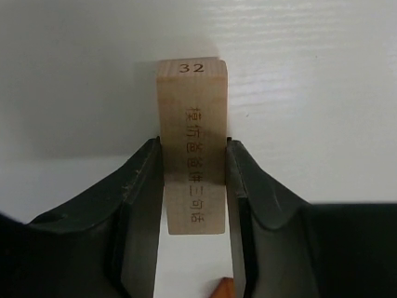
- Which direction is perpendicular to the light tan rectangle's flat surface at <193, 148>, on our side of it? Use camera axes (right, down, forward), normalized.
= [0.00, 0.57, -0.82]
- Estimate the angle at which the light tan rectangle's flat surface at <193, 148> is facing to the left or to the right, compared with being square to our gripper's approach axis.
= Right by 2 deg
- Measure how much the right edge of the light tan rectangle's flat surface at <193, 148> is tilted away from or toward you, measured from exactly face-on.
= Toward by 1 deg
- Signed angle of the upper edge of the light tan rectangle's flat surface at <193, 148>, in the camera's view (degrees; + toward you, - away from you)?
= 35
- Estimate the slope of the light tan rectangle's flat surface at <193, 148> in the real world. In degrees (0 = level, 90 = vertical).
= 8 deg
